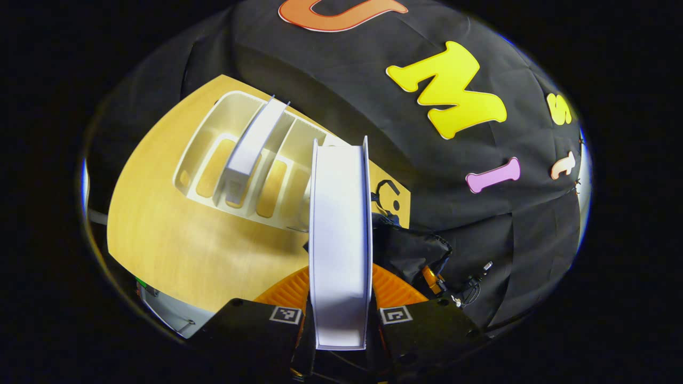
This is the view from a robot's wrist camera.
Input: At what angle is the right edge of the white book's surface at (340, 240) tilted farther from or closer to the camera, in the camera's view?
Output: 1 degree farther
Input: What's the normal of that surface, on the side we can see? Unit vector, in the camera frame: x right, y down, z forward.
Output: (0.02, -0.30, -0.95)
